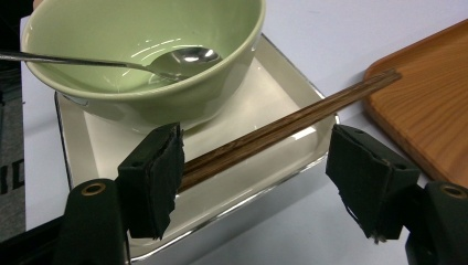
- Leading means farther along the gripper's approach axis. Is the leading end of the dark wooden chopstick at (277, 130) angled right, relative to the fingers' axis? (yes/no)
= Yes.
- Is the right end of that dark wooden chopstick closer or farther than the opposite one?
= Farther.
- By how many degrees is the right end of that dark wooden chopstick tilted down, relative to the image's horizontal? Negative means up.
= -26
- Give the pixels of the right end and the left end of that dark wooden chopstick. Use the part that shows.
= (398, 71) and (174, 181)
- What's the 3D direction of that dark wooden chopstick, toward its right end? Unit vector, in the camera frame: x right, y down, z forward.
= x=0.88, y=-0.41, z=0.22
